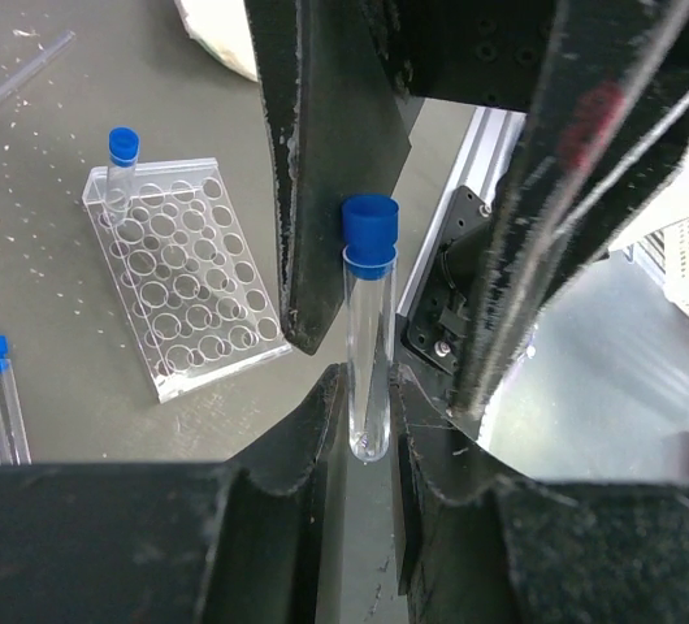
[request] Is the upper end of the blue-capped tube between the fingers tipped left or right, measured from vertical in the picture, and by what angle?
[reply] Right by 1°
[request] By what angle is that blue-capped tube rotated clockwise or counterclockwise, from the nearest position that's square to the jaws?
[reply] Clockwise by 2°
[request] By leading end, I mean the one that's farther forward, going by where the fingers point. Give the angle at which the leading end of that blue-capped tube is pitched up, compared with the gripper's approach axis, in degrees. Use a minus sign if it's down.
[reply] 74
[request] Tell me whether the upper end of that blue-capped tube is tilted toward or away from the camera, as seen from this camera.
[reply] Toward
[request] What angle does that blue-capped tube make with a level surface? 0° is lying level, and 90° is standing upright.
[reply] 42°
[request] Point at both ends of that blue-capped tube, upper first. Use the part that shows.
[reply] (373, 195) and (368, 460)
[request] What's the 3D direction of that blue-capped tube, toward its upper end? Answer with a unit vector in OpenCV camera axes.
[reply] x=-0.01, y=-0.83, z=-0.56
